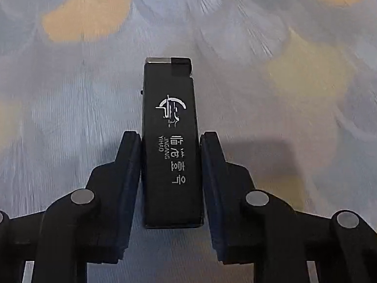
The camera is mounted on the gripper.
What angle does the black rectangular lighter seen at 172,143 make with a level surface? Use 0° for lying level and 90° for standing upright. 8 degrees
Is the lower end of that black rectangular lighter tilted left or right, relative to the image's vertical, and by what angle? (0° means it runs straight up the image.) 2 degrees right
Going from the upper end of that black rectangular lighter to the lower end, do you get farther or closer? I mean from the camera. closer
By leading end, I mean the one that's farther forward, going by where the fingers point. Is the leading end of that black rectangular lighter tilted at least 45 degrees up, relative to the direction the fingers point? nope
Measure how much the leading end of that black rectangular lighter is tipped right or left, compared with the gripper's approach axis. 1 degree left
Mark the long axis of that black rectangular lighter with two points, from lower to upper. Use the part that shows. 175,229 and 169,56
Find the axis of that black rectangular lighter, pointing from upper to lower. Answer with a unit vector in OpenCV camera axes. [0.07, 0.87, -0.48]
